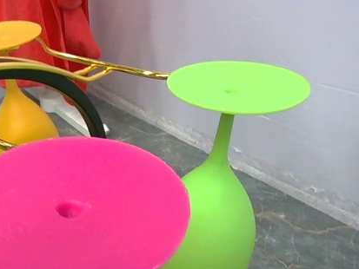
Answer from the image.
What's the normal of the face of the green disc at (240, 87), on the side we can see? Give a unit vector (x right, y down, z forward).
(0.04, -0.84, -0.55)
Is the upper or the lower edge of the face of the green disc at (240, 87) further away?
upper
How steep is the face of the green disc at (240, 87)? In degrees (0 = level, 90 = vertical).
1 deg
